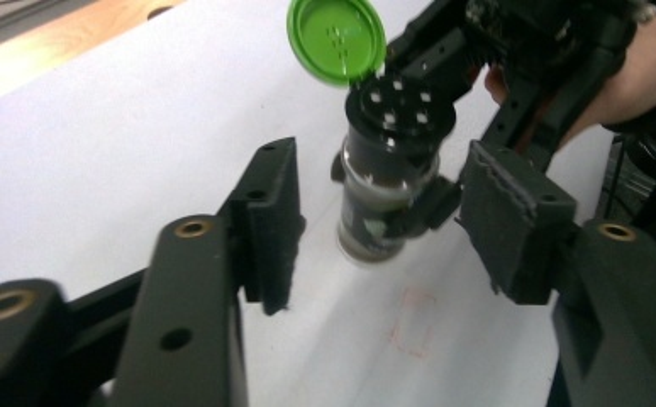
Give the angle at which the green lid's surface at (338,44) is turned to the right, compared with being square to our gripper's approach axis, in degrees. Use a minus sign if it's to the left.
12
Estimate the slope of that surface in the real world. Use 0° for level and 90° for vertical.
25°.
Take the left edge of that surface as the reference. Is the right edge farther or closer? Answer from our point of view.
Farther.
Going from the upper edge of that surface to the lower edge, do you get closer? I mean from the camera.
Yes.
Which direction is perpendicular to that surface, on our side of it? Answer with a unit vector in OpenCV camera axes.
x=0.11, y=-0.13, z=-0.99
